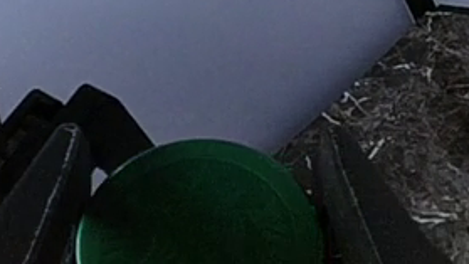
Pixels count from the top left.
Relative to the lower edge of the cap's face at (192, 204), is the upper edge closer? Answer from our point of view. No
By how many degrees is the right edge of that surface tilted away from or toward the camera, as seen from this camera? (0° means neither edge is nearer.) 8 deg toward
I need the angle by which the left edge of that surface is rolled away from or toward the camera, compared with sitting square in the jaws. 7 deg away
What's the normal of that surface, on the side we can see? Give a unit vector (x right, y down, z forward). [-0.08, -0.38, -0.92]
